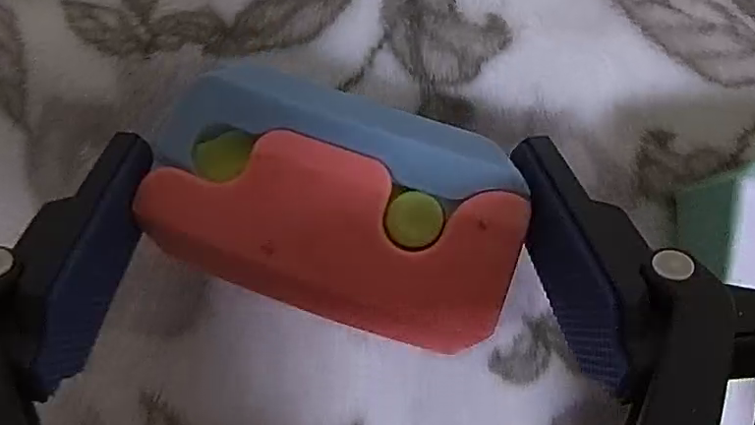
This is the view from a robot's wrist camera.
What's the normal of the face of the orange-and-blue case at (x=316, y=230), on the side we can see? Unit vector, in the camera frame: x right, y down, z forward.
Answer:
x=0.08, y=-0.06, z=-1.00
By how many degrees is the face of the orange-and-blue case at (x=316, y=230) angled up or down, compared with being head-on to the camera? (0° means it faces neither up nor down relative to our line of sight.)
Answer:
2° up
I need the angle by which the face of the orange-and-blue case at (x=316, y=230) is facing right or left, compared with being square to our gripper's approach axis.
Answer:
1° left
